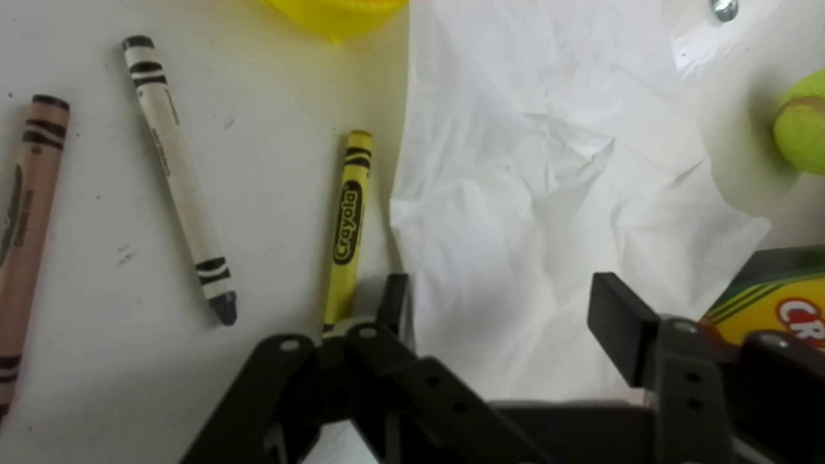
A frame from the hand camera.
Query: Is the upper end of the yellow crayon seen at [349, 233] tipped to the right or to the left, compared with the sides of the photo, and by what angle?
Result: 8 degrees right
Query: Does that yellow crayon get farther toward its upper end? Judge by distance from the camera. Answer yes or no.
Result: yes
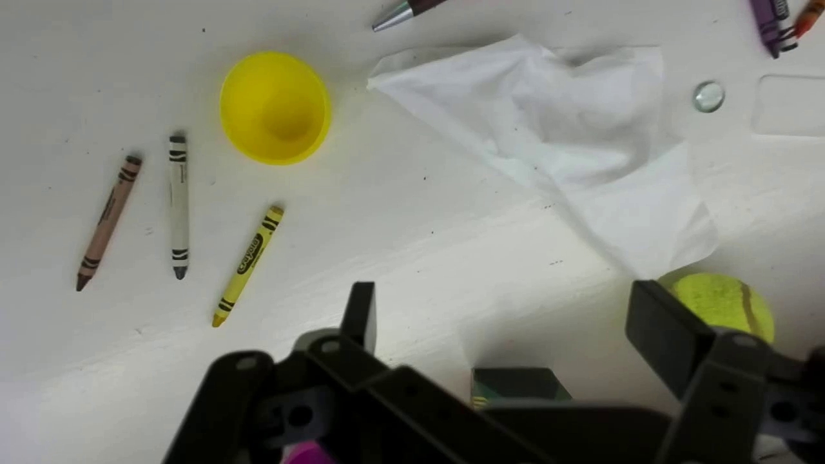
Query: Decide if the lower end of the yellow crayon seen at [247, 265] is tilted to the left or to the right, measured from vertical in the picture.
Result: left
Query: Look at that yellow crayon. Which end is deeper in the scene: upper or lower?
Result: lower
